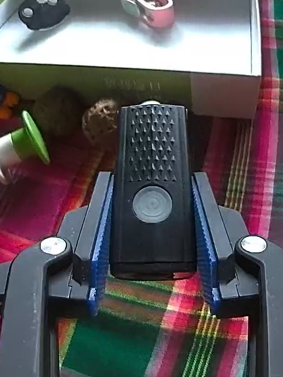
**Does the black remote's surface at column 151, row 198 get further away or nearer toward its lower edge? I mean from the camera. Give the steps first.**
Normal (right, down, forward): (-0.12, -0.39, -0.91)
Result: nearer

